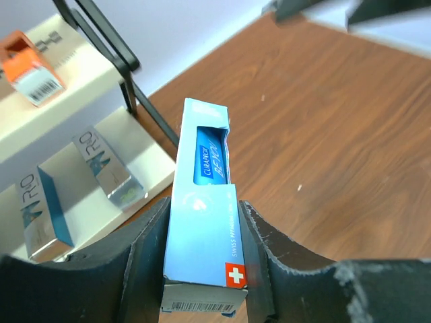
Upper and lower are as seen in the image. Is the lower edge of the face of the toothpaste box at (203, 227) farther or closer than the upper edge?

closer

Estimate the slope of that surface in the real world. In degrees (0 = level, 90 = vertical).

30°

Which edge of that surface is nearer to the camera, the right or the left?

the left edge

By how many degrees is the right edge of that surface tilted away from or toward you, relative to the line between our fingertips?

11° away from me

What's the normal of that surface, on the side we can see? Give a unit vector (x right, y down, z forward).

(0.19, -0.75, -0.63)

